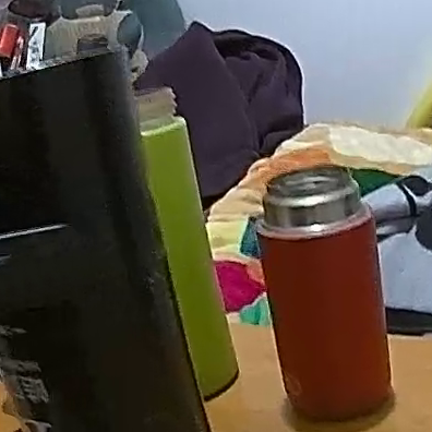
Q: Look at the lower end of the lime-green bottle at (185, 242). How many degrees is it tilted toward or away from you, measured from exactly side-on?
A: 18 degrees away
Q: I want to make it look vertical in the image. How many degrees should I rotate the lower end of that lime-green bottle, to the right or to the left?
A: Turn it 13 degrees left
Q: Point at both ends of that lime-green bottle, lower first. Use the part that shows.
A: (224, 395) and (151, 88)
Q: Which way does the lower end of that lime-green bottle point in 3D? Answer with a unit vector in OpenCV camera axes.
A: [0.21, 0.94, 0.27]
